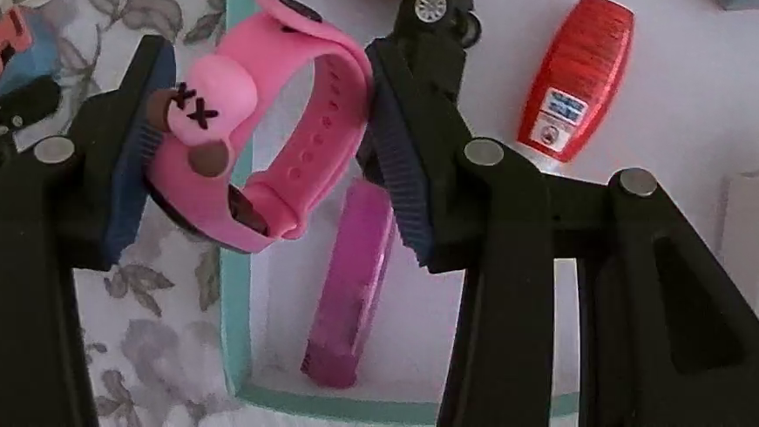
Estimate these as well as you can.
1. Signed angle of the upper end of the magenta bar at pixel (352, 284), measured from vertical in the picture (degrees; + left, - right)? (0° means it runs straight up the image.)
-13
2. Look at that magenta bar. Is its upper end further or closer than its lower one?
closer
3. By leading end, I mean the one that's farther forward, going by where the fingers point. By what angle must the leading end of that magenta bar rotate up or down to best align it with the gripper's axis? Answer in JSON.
{"turn": "down", "degrees": 52}
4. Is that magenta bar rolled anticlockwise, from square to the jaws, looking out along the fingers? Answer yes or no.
no
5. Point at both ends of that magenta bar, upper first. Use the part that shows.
(374, 179) and (324, 387)
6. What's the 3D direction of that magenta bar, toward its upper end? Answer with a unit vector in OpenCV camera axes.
(0.16, -0.98, -0.13)
